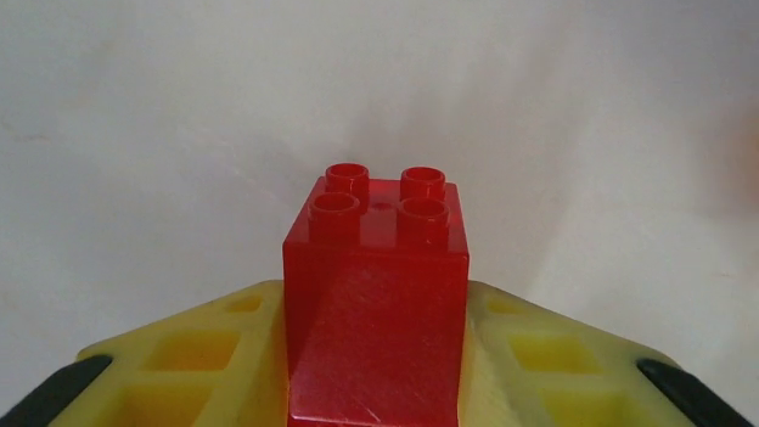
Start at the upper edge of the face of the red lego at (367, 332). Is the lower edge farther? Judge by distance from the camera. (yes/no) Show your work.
Normal (right, down, forward): x=-0.07, y=0.35, z=-0.93
Result: Yes
